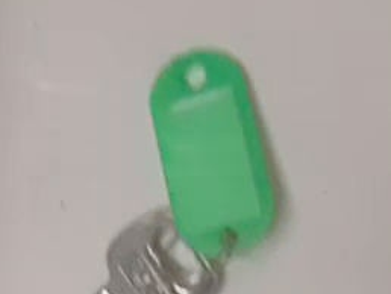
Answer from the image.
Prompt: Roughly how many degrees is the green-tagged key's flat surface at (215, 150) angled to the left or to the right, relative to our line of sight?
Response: 1° right

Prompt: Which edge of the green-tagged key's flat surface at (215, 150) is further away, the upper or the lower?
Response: upper

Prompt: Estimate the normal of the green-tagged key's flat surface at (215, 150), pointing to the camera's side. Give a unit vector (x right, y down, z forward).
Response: [-0.01, -0.19, -0.98]

